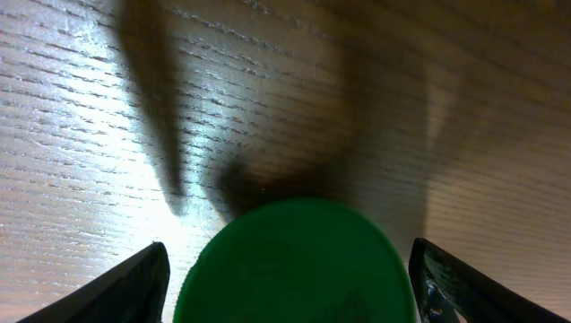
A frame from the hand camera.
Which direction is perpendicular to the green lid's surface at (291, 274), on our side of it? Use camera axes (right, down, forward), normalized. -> [0.03, -0.35, -0.94]
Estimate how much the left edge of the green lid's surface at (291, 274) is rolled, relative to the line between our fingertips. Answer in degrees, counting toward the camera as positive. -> 1
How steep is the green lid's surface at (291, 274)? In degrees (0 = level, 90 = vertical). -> 61 deg
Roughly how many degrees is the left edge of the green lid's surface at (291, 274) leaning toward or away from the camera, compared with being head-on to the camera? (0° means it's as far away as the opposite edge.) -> toward by 3 deg
